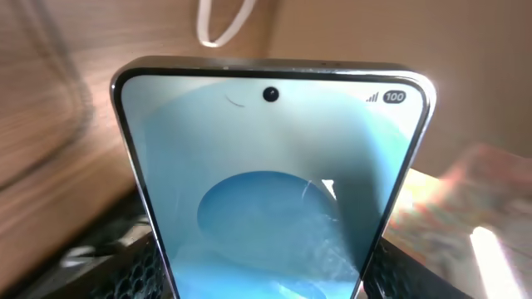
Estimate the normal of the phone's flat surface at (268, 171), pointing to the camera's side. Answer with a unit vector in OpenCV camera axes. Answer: x=-0.01, y=0.47, z=-0.88
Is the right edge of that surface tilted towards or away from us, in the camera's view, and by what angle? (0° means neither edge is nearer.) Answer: 0°
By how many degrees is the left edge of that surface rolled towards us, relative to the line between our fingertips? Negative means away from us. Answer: -1
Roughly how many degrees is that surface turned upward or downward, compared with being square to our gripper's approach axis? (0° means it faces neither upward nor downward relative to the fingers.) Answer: down by 2°
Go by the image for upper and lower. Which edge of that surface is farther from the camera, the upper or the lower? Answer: lower
